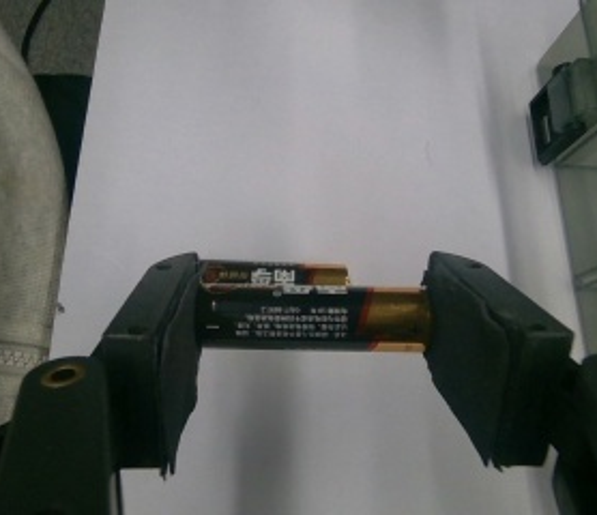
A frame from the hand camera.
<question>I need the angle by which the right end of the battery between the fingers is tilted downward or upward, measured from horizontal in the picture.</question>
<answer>1° down</answer>
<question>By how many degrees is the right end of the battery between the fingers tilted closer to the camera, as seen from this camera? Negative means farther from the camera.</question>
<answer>-3</answer>
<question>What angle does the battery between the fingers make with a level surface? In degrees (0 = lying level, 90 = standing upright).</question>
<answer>4°</answer>
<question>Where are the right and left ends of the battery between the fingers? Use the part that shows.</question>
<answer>column 428, row 321 and column 196, row 316</answer>
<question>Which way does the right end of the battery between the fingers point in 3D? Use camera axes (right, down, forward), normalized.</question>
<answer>(1.00, 0.02, 0.02)</answer>
